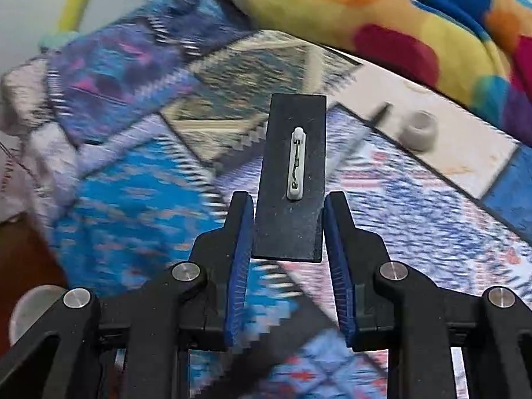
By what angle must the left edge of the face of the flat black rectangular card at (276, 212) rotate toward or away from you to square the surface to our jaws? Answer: turn it toward me by 1 degree
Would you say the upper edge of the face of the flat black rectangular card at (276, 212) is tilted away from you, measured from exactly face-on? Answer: yes
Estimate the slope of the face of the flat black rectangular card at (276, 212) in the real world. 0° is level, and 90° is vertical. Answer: 16 degrees
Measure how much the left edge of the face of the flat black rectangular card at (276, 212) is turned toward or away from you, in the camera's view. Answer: away by 2 degrees
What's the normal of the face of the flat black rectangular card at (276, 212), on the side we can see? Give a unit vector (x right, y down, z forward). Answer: (-0.05, -0.32, -0.95)
